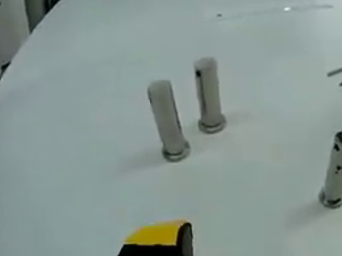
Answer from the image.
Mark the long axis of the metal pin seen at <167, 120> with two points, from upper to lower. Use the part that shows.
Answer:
<157, 81> and <179, 159>
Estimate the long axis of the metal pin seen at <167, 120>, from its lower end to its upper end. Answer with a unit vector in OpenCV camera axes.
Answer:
[-0.23, -0.75, -0.62]
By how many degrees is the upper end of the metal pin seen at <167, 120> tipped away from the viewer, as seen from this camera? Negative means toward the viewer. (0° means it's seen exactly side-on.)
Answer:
-38
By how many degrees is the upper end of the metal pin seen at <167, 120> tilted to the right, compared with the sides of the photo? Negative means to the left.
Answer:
-16
